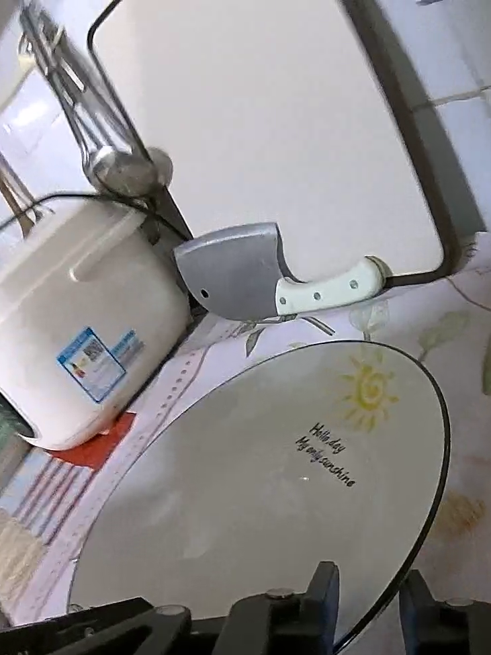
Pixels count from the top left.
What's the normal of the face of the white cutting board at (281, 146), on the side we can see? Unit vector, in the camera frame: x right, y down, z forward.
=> [-0.62, 0.54, -0.57]
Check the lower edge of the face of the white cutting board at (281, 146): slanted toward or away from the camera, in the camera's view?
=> away from the camera
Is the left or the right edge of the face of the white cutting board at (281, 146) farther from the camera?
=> the left edge
